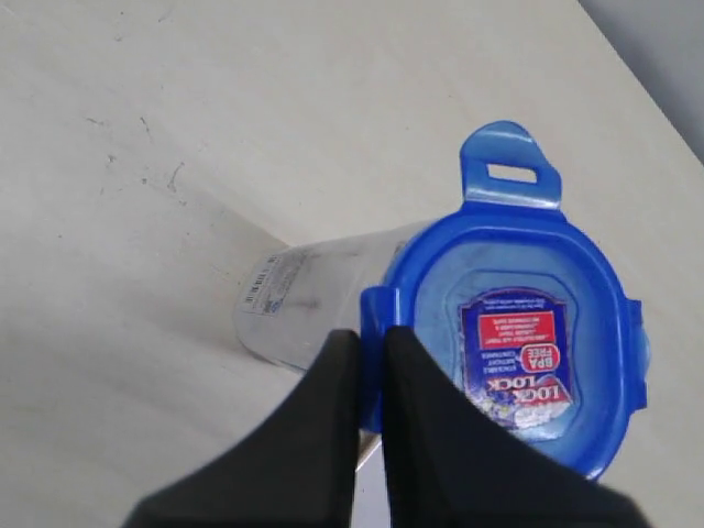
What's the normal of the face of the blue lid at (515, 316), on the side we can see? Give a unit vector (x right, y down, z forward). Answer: x=0.44, y=-0.04, z=-0.90
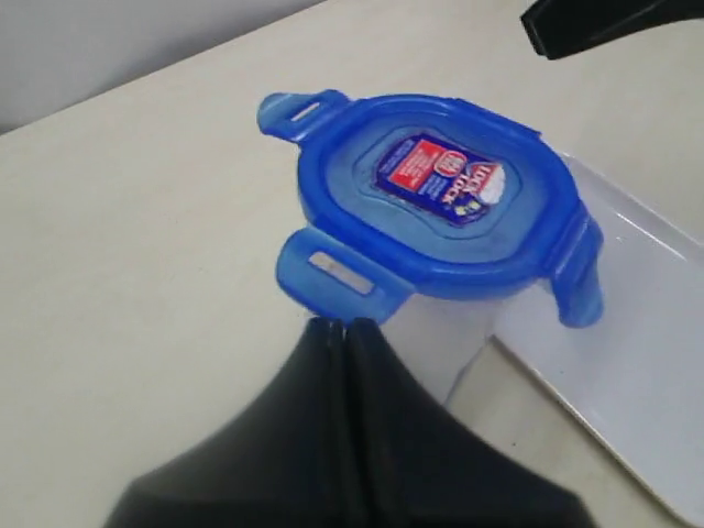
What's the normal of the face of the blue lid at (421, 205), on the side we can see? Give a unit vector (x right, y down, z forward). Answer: x=0.07, y=-0.63, z=-0.77
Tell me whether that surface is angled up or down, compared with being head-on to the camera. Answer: up
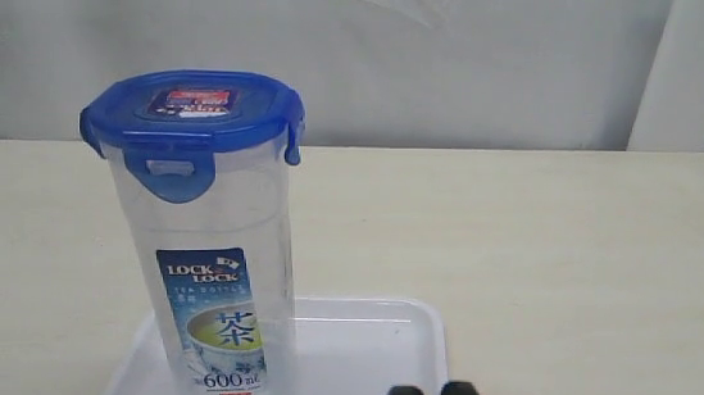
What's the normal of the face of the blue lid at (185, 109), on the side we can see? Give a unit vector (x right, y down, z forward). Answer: x=0.00, y=-0.88, z=-0.47
